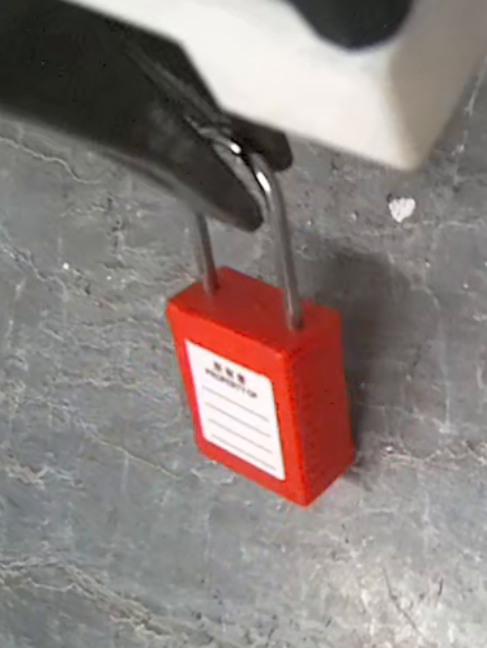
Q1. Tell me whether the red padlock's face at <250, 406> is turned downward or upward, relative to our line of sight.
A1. Down

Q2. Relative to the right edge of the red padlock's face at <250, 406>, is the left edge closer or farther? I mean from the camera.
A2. Farther

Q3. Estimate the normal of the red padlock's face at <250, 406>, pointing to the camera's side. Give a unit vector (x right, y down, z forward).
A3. x=-0.67, y=0.38, z=-0.63

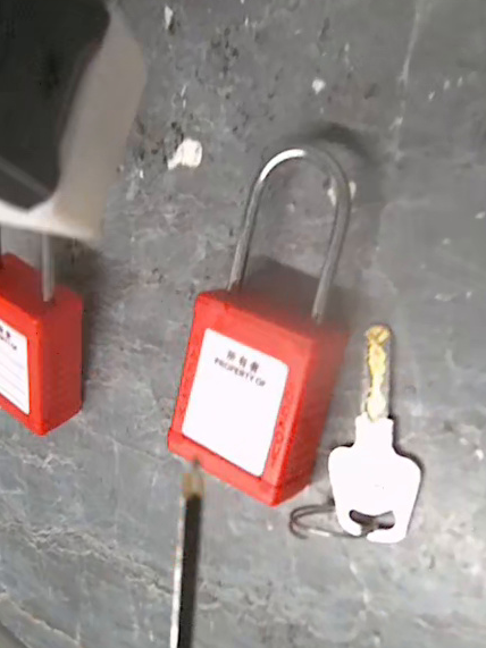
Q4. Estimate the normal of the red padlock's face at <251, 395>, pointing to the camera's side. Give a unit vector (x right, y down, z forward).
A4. x=-0.53, y=0.09, z=-0.84

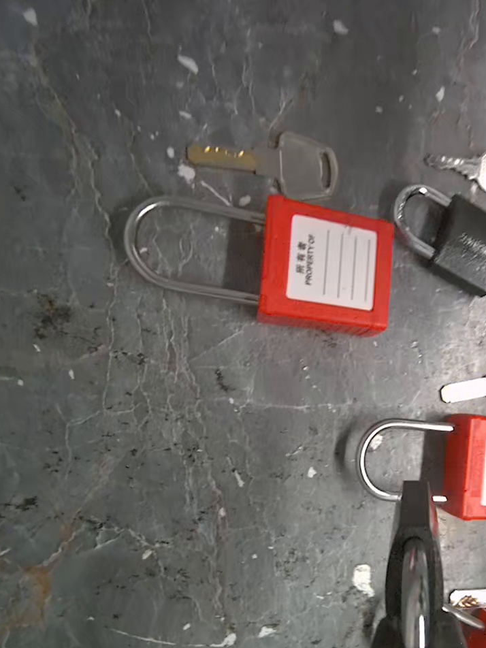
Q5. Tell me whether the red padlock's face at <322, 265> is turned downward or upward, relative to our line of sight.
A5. Up

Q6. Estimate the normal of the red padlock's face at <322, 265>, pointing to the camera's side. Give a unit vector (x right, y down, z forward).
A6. x=0.04, y=-0.14, z=-0.99

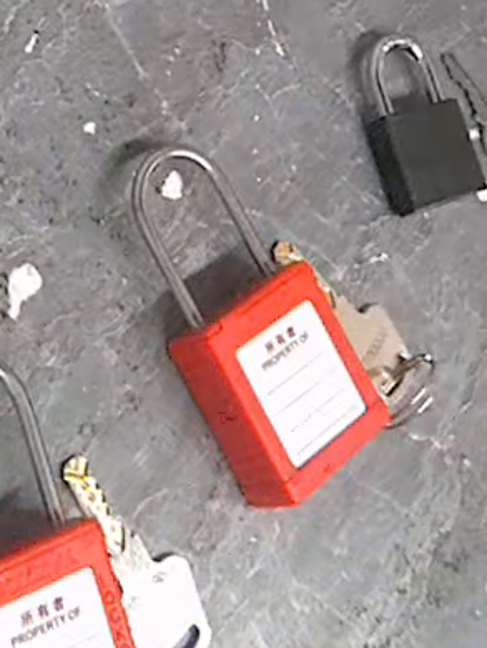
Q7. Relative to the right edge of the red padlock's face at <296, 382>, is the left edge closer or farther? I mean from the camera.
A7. Closer

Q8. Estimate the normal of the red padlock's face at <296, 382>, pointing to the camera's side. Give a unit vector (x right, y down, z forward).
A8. x=0.53, y=-0.17, z=-0.83

